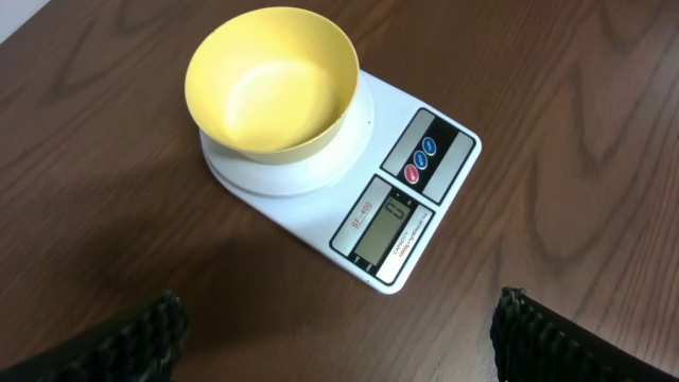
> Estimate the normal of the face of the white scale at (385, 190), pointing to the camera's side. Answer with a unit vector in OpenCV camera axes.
(0.03, -0.30, -0.95)
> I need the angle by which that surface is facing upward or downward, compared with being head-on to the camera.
18 deg up
